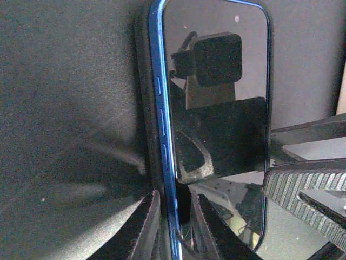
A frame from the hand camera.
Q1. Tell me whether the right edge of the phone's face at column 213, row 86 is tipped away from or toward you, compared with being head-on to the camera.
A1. away from me

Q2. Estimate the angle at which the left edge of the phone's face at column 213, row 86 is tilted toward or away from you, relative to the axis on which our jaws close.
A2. 31° toward me

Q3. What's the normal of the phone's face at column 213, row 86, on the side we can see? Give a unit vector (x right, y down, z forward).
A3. (0.51, 0.14, -0.85)

